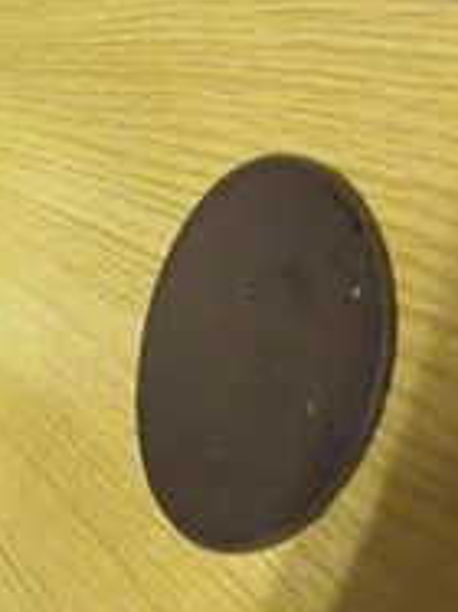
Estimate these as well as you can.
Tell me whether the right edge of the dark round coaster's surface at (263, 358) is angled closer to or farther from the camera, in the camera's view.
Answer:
closer
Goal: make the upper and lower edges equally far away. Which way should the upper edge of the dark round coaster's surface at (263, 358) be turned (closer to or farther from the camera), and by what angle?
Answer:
turn it closer to the camera by 8 deg
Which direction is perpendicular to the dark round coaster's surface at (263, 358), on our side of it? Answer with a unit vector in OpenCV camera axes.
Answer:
[-0.79, -0.11, -0.61]
